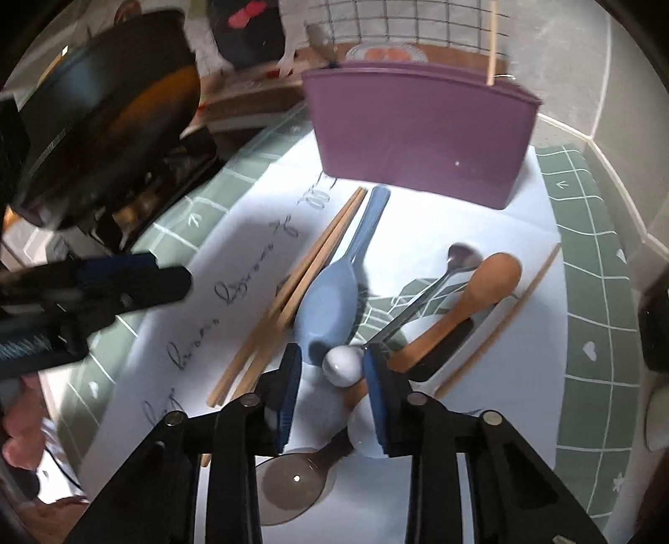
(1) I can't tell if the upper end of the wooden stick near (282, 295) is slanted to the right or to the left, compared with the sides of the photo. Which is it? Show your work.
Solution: Ends: upper (361, 187); lower (210, 407)
Result: to the right
